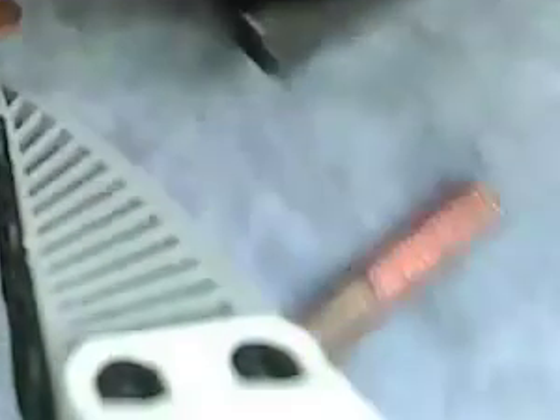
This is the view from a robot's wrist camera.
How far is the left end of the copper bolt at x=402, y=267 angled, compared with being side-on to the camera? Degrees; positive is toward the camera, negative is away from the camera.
3
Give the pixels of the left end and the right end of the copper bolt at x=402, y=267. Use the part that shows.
x=315, y=340 and x=491, y=191
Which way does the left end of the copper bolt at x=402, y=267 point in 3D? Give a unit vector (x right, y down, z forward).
(-0.75, 0.67, -0.01)
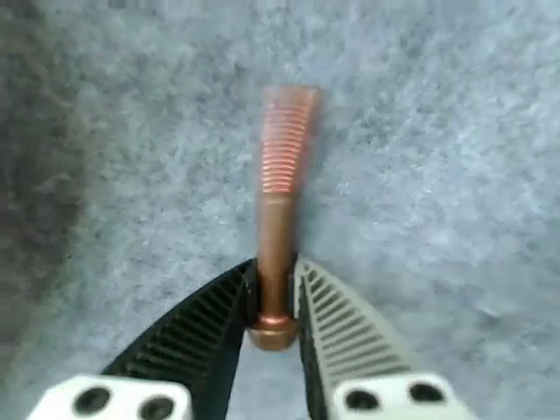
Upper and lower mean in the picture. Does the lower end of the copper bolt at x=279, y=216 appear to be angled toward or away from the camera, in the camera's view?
away
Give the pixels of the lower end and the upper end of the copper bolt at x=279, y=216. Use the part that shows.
x=268, y=349 and x=289, y=85
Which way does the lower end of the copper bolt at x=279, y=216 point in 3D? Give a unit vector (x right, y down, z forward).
(-0.07, 0.92, 0.38)
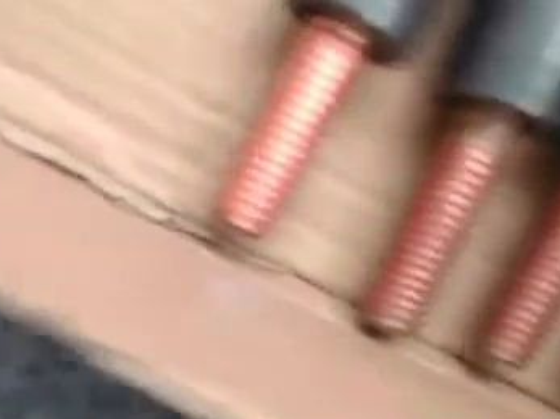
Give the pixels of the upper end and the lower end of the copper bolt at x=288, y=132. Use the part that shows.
x=345, y=22 and x=236, y=232
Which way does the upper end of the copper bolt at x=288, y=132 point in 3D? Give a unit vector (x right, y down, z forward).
(0.47, -0.88, 0.02)
